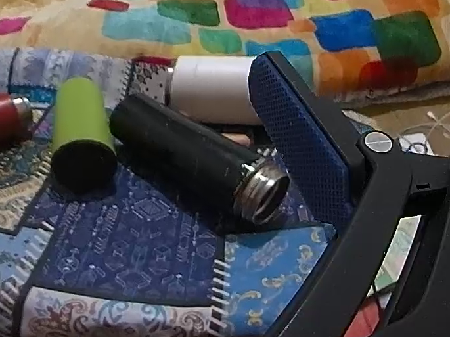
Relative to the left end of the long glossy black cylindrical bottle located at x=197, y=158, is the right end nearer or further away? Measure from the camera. Nearer
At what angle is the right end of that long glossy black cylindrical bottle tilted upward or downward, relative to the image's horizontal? Down by 32°
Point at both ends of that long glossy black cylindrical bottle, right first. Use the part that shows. x=278, y=206 and x=117, y=105
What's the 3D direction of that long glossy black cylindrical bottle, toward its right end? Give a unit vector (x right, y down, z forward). [0.74, 0.48, -0.48]
